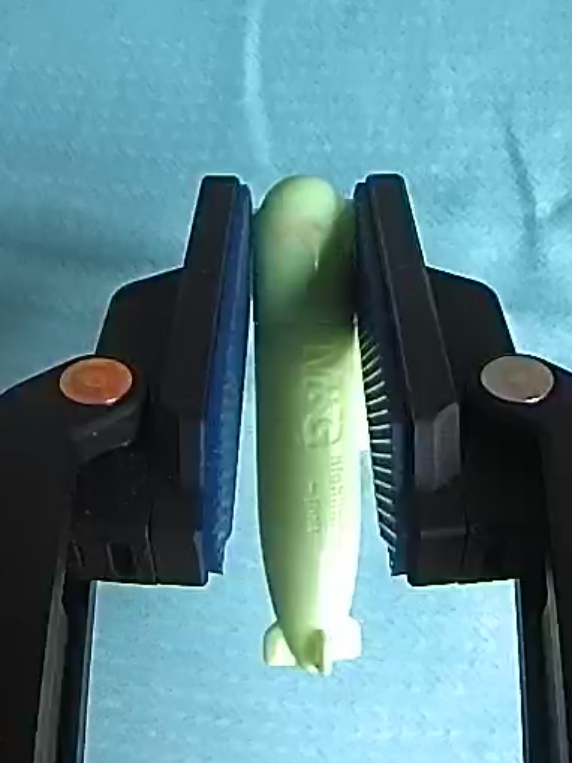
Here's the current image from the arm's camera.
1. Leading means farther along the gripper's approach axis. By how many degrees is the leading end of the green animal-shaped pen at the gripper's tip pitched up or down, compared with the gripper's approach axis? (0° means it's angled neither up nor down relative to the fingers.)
Up by 53 degrees.
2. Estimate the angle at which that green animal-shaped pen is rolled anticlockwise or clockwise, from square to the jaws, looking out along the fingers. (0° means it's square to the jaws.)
Anticlockwise by 1 degree.
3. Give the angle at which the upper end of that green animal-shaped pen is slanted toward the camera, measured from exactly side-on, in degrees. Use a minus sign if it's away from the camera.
8
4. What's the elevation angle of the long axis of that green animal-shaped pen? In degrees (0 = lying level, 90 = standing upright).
14 degrees.
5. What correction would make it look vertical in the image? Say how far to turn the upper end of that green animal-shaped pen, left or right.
Turn it right by 1 degree.
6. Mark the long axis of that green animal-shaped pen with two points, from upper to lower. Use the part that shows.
[305, 178] and [310, 672]
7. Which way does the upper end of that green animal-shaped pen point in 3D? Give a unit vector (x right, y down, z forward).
x=-0.01, y=-1.00, z=-0.07
